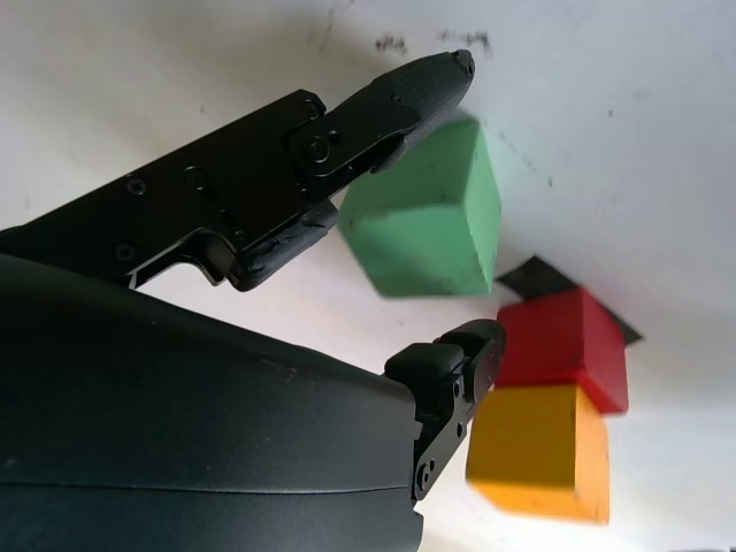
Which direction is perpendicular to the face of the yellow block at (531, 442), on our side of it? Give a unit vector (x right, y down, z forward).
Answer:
(-0.59, -0.59, -0.55)
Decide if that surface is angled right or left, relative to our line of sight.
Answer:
Left
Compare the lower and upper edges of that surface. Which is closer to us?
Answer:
Lower
